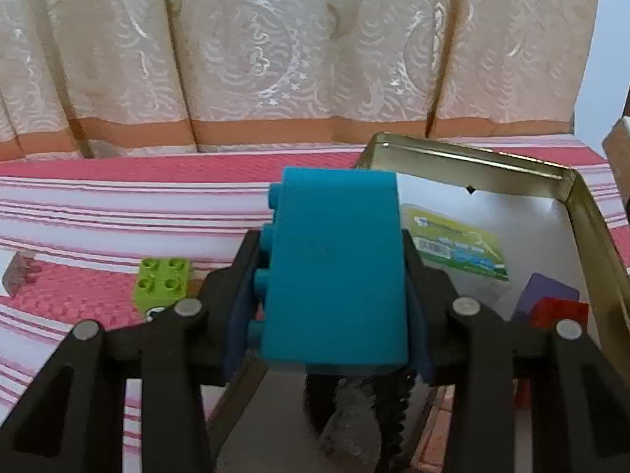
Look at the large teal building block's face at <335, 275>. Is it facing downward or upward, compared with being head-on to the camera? up
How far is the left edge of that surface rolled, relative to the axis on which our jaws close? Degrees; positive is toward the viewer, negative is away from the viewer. 1
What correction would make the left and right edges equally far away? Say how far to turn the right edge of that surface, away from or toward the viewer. turn it 3 deg toward the viewer
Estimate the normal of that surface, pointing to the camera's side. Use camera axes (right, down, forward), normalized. (0.00, -0.46, -0.89)
